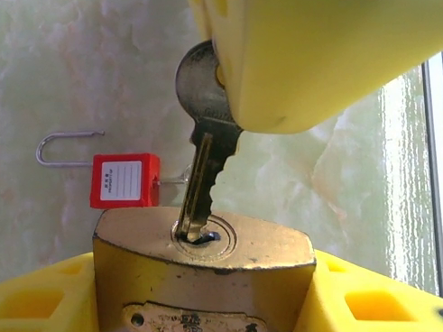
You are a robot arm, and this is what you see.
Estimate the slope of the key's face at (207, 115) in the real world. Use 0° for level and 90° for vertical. 31°
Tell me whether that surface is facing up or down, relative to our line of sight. Down
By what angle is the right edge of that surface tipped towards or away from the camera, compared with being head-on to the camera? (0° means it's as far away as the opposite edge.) 2° towards
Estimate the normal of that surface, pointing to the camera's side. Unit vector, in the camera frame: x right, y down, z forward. x=0.00, y=0.38, z=-0.92
